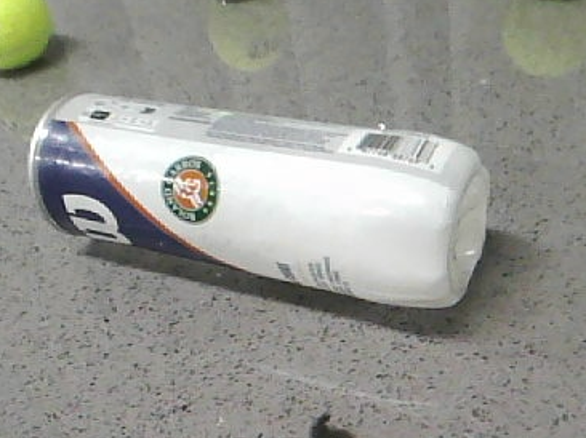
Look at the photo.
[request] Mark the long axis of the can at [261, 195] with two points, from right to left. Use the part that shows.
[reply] [483, 242] and [30, 146]
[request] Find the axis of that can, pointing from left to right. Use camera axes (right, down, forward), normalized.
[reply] [0.89, 0.19, -0.42]
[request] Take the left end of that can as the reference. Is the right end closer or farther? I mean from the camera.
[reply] closer
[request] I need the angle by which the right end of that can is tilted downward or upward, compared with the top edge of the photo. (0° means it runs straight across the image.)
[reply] 12 degrees down
